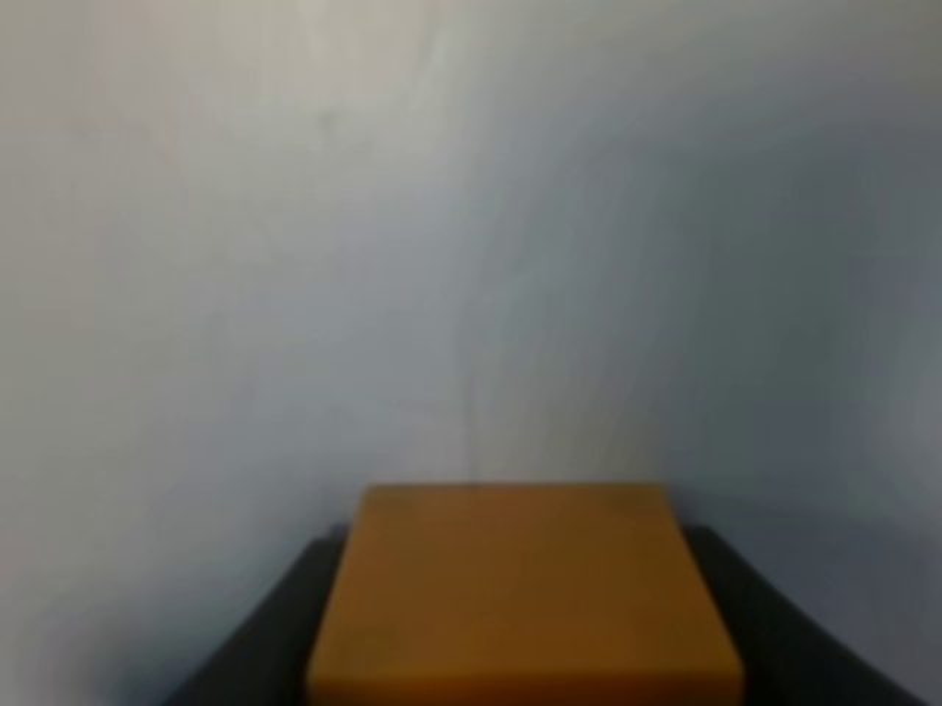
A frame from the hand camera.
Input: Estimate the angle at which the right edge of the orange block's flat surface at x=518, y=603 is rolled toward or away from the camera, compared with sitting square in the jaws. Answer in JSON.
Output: {"direction": "none", "degrees": 0}
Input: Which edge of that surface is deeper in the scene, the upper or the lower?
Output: Upper.
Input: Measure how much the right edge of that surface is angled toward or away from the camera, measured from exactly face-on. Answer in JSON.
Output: {"direction": "away", "degrees": 3}
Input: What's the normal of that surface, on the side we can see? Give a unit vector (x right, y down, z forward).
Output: (0.01, -0.90, -0.44)
